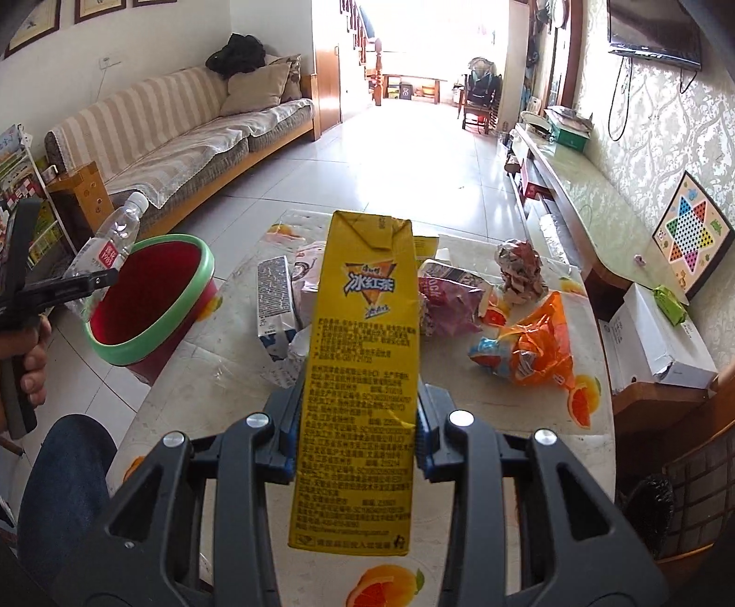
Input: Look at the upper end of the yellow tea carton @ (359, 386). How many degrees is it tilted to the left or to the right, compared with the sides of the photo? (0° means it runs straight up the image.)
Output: right by 2 degrees
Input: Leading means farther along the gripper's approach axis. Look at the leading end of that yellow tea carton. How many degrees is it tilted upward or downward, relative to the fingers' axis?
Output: up by 45 degrees
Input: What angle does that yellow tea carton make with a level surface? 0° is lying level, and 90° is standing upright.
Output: 13 degrees
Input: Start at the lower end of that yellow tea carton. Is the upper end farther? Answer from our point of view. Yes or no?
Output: yes
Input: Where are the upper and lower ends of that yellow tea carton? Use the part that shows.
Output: (366, 211) and (351, 556)
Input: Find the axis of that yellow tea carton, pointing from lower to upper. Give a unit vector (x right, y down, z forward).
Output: [0.03, -0.88, 0.47]
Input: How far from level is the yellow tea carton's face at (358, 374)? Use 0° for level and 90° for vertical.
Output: 14 degrees
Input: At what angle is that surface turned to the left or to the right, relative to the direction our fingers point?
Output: right by 5 degrees
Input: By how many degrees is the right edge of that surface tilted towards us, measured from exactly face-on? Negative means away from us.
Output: -4
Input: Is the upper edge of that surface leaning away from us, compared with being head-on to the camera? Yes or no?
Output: yes
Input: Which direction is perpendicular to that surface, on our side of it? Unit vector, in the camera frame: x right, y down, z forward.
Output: [0.09, -0.47, -0.88]
